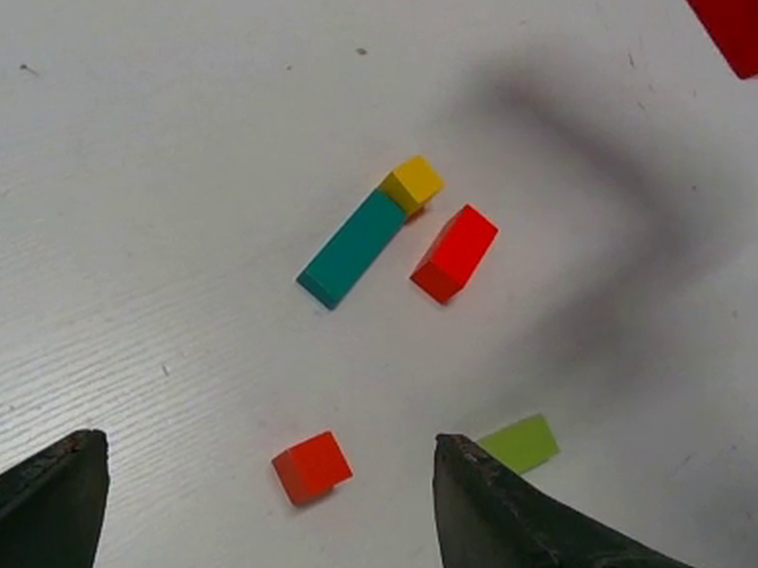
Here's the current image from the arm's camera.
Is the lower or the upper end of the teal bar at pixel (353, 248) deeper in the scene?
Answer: The upper end.
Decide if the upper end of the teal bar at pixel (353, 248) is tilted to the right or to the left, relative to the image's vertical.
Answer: To the right.
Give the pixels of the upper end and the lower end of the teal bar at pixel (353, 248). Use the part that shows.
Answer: (393, 199) and (314, 295)
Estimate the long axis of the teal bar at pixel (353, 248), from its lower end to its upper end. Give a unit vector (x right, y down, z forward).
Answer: x=0.51, y=-0.66, z=0.55
